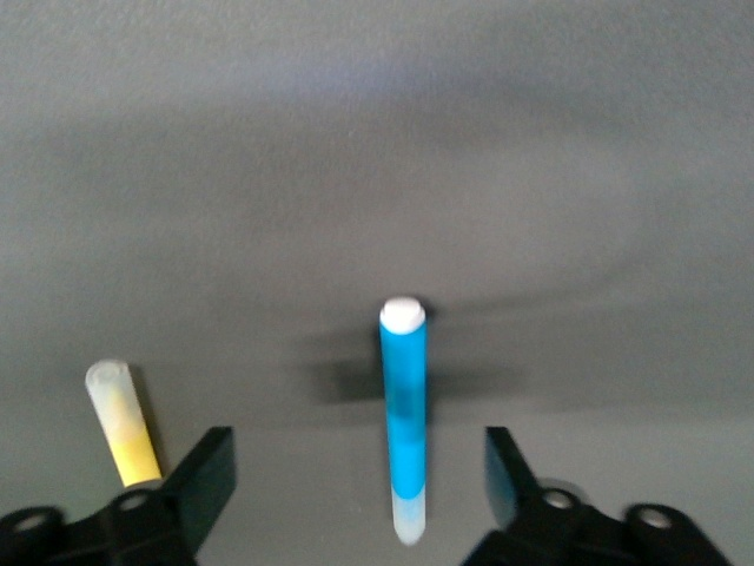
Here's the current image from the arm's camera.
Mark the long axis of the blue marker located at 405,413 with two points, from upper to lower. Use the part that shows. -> 403,297 and 408,545
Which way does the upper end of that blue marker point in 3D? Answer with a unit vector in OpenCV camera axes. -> (-0.05, -0.86, -0.51)
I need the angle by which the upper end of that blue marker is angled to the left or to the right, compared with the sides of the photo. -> 1 degree to the left
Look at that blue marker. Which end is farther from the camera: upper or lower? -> The lower end
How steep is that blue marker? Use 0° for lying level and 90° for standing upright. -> 0 degrees
